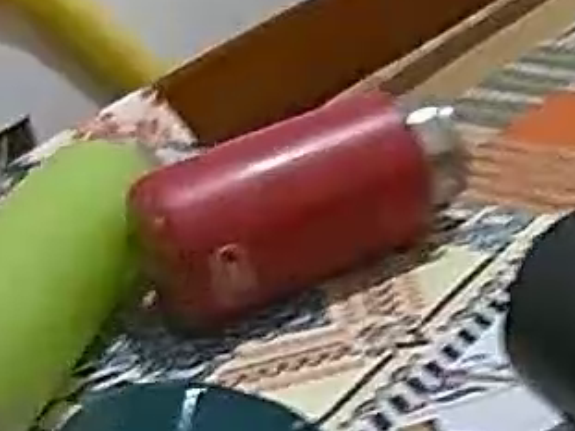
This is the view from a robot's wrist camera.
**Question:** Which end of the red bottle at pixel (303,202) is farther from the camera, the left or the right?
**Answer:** right

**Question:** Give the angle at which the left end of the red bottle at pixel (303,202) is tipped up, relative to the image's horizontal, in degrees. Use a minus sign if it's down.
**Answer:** -24

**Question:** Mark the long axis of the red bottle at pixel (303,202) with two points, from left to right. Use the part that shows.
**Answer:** (149,271) and (459,135)

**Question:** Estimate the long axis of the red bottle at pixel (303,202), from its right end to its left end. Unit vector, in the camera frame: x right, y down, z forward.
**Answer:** (-0.88, 0.38, -0.27)

